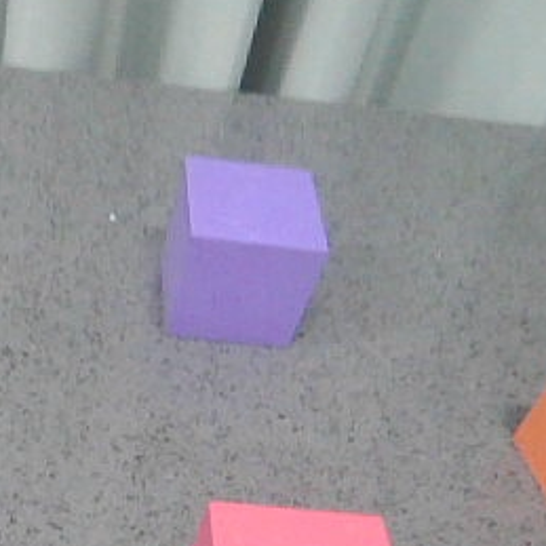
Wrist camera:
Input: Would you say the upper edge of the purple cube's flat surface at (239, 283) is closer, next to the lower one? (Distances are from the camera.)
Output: yes
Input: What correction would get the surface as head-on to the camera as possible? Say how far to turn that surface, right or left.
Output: turn it left by 7°
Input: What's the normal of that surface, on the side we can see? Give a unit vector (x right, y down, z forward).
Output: x=0.11, y=0.66, z=-0.75
